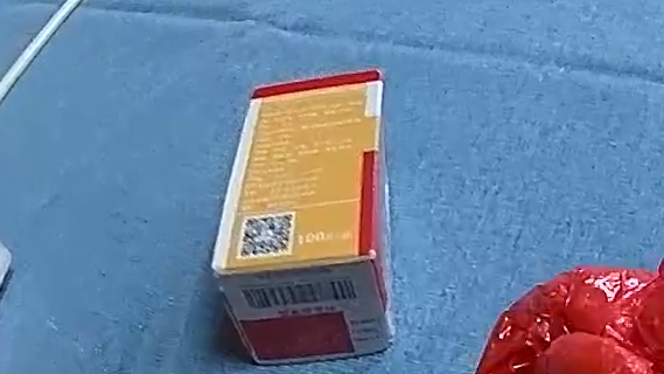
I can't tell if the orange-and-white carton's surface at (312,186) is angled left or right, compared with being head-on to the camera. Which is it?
left
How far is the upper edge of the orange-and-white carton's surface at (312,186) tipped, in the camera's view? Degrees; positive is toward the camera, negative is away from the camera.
-46
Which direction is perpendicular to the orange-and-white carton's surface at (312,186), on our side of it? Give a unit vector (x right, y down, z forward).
x=-0.21, y=-0.70, z=-0.69
